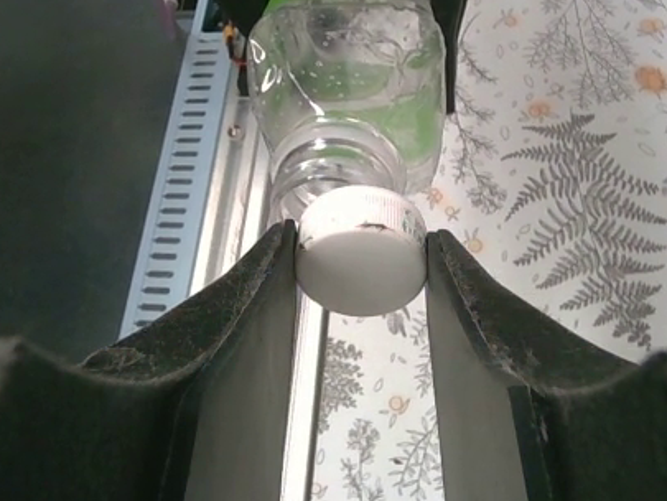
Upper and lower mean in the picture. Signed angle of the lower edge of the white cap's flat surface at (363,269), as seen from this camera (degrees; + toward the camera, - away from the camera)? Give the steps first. Normal (right, down, forward): [-0.02, 0.67, -0.74]
Result: -44
